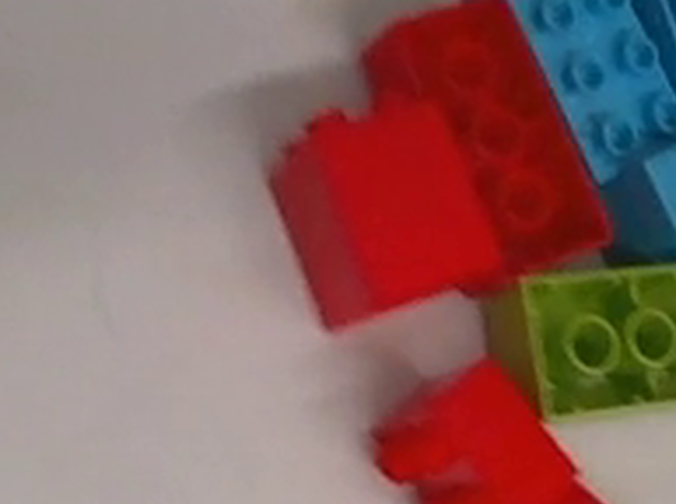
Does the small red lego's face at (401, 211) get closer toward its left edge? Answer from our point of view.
yes
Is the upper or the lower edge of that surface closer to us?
lower
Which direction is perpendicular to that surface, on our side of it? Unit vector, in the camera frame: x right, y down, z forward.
(0.29, -0.23, -0.93)
